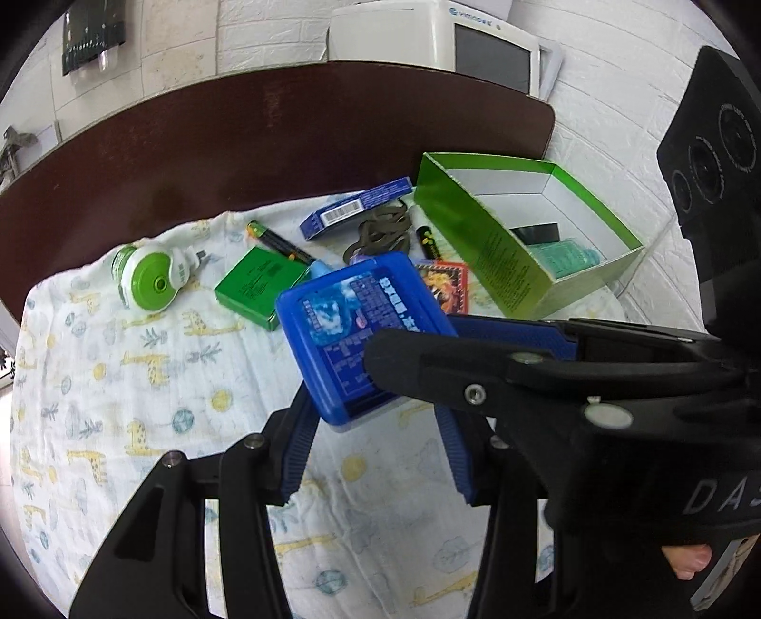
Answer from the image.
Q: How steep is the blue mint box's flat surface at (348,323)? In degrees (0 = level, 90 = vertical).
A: 11°
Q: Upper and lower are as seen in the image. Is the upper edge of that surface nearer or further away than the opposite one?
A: Further away
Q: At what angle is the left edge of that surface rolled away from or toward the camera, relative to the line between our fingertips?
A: 5° toward the camera
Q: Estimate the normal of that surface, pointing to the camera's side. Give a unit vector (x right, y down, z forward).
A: [0.10, -0.44, -0.89]
